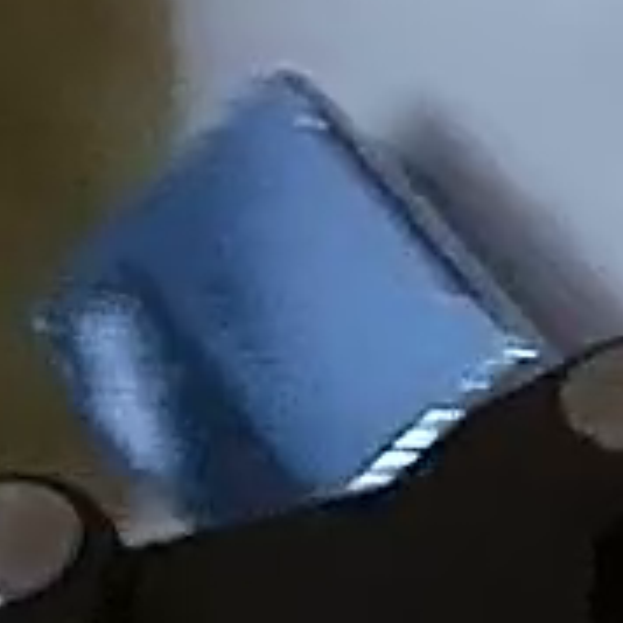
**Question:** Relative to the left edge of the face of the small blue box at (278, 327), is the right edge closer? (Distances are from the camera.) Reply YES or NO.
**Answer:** YES

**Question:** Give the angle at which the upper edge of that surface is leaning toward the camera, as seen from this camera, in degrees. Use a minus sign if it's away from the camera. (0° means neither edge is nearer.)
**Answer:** -8

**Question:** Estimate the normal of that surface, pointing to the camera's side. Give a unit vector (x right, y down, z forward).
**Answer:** (-0.43, -0.13, -0.90)

